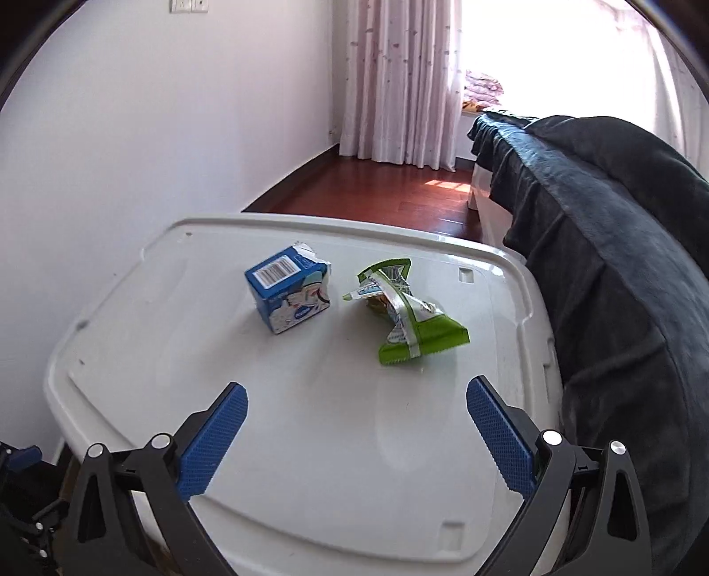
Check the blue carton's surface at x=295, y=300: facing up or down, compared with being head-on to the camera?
Down
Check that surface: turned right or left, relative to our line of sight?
Right
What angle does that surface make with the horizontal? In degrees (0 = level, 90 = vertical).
88 degrees
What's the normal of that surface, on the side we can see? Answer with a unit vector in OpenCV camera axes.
(0.63, 0.50, -0.60)
